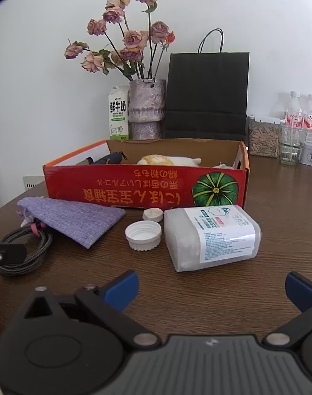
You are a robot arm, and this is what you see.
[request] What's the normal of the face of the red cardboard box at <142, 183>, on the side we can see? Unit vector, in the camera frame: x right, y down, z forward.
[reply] (-0.29, 0.44, -0.85)
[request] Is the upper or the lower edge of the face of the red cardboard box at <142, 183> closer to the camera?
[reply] The upper edge.
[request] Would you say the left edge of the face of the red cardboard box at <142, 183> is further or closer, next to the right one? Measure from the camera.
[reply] Further.
